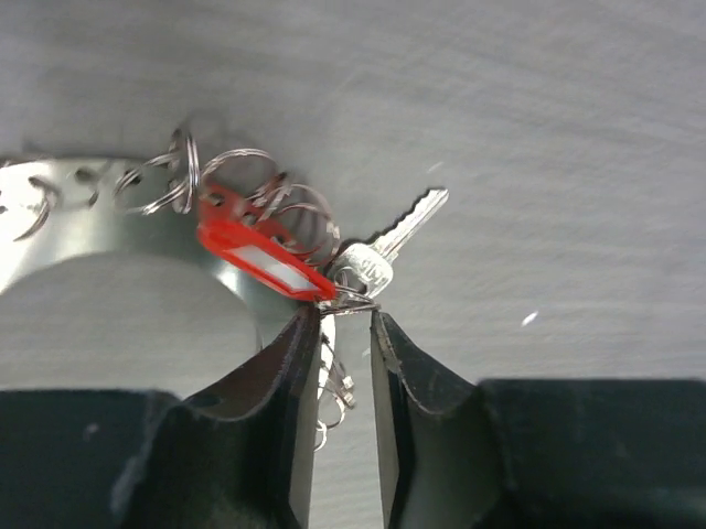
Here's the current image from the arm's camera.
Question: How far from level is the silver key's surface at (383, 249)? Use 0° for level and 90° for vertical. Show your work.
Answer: Normal (right, down, forward): (0.35, 0.45, -0.82)
Up: (0.31, 0.45, -0.83)
Result: 2 degrees

